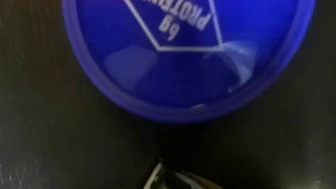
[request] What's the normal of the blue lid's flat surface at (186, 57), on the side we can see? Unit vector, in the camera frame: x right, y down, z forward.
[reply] (0.08, 0.18, -0.98)
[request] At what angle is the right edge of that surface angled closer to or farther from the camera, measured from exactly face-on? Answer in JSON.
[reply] {"direction": "farther", "degrees": 7}
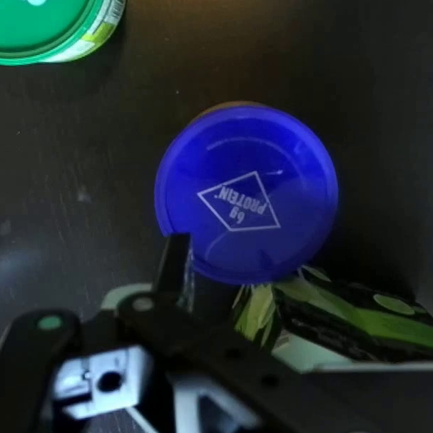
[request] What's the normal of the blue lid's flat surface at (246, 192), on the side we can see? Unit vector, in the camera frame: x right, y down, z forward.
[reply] (-0.02, 0.26, -0.97)
